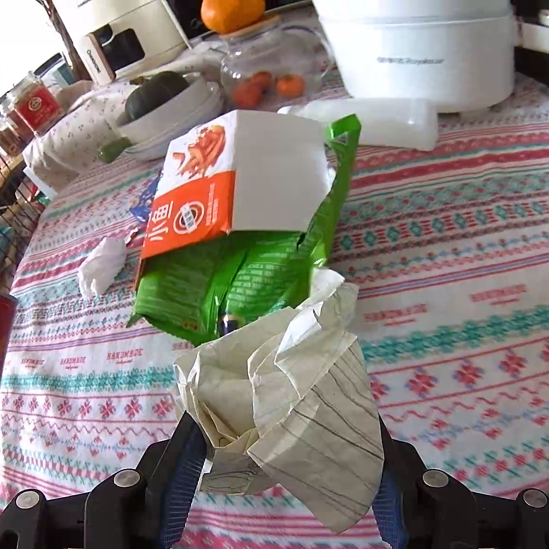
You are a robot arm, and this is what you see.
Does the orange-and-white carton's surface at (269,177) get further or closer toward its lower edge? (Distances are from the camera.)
closer
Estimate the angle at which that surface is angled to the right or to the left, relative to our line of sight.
right by 5 degrees
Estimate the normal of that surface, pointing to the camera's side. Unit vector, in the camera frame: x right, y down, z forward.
x=0.08, y=-0.42, z=-0.90
